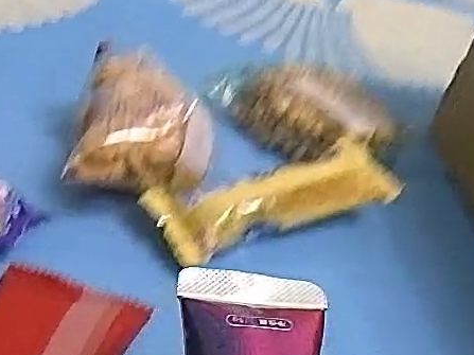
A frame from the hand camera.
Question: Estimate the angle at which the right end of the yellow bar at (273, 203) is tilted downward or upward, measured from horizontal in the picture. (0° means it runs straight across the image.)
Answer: Upward by 19 deg

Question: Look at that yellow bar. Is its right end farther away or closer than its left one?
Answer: Farther away

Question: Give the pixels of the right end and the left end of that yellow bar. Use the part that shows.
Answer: (395, 163) and (151, 246)

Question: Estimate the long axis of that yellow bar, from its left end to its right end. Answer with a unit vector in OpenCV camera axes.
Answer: (0.81, -0.26, 0.53)

